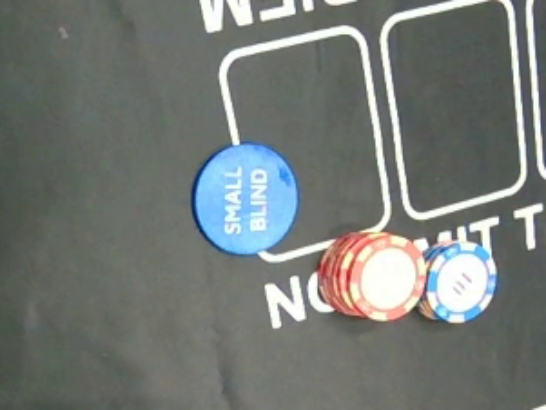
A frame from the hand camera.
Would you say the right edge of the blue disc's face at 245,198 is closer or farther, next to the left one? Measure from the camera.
farther
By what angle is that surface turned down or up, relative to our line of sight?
2° down
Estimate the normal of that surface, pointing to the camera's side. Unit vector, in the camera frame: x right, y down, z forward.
x=0.37, y=0.05, z=-0.93
